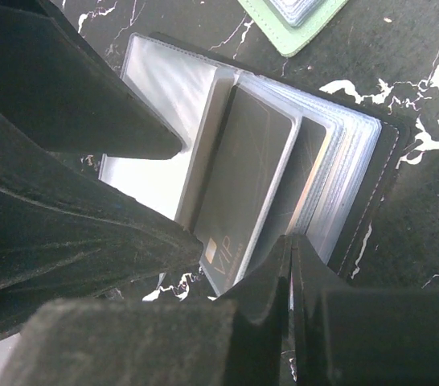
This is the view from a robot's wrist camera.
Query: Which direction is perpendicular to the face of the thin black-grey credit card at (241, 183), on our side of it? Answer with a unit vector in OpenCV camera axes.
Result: [-0.85, -0.04, -0.52]
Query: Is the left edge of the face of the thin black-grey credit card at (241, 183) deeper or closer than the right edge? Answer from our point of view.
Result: deeper
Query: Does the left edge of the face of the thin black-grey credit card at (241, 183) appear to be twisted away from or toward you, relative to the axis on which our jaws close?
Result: away
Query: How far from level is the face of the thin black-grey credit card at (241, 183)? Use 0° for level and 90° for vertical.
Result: 22°
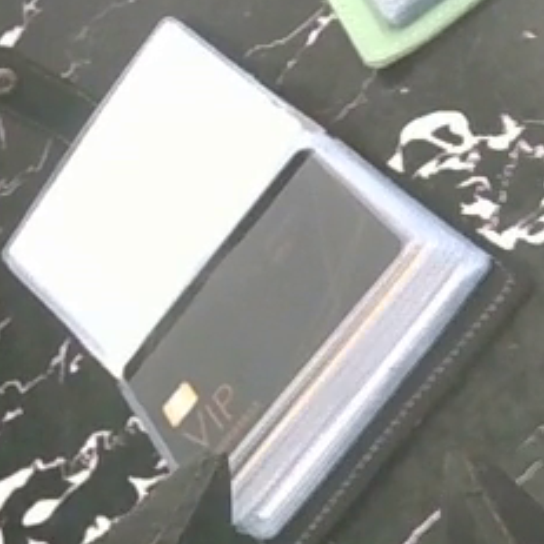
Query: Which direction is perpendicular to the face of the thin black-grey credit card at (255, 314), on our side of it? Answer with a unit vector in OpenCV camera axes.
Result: [-0.58, -0.33, -0.74]
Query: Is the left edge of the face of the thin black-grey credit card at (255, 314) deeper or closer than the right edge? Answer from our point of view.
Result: deeper
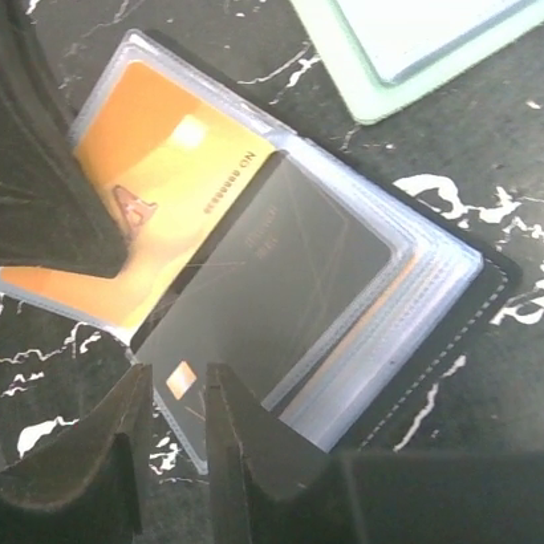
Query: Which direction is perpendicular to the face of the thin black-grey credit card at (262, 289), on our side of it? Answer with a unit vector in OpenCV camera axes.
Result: [-0.49, -0.11, -0.86]
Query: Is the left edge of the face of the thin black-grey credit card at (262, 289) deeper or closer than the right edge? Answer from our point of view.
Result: deeper
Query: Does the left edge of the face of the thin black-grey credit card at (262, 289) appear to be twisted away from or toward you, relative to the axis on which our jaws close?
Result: away
